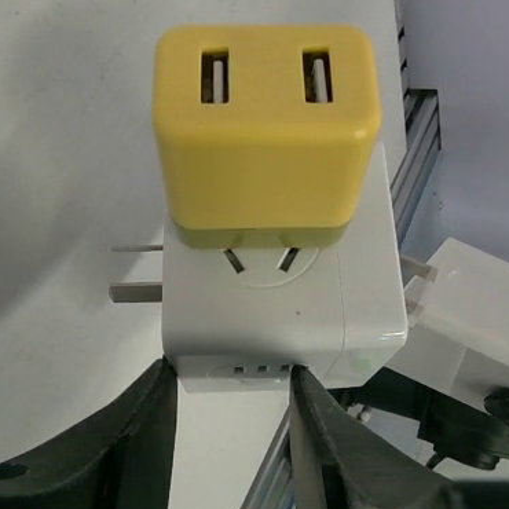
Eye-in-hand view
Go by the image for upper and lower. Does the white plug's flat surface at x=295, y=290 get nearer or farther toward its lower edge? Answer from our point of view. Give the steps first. Normal (right, down, forward): (0.04, -0.33, -0.94)
Result: Nearer
